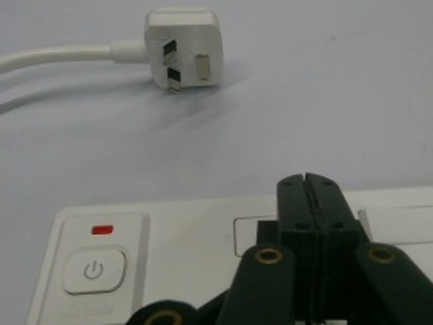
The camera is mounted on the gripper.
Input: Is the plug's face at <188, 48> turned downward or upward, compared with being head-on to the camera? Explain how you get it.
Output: Normal (right, down, forward): x=0.11, y=0.66, z=-0.74
Result: Downward
